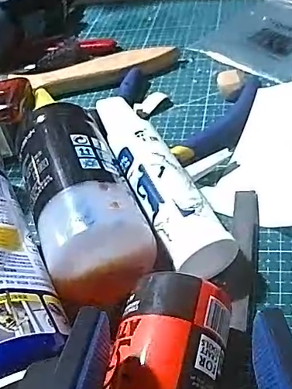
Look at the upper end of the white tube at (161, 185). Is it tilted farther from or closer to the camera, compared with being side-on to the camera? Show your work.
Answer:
Ends: upper (107, 95); lower (216, 275)
Axis, lower to upper (right, down, forward): x=-0.38, y=-0.68, z=0.62
Result: Farther
